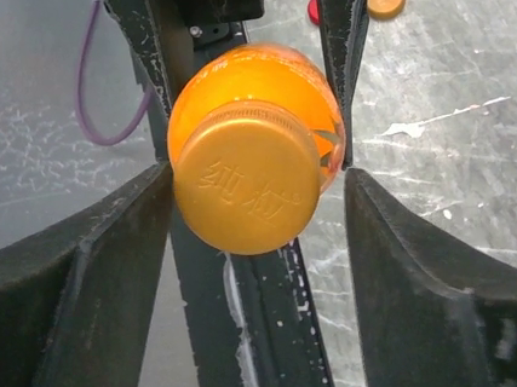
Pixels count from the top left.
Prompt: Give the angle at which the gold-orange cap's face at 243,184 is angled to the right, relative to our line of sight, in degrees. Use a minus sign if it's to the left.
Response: -6

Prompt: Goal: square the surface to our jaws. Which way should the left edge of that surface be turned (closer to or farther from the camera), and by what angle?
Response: turn it closer to the camera by 2°

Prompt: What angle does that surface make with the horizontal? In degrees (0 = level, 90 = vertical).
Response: 26°

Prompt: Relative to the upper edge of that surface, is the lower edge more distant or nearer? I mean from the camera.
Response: more distant

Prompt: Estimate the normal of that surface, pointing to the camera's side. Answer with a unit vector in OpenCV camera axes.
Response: [-0.07, 0.30, -0.95]

